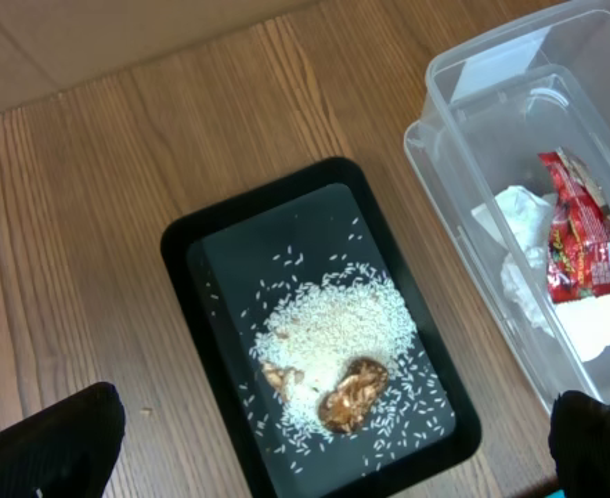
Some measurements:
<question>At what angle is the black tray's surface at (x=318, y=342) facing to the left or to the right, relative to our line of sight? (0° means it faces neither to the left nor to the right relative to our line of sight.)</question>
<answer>1° left</answer>
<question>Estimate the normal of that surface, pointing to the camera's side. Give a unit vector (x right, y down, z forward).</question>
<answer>(-0.05, -0.20, -0.98)</answer>
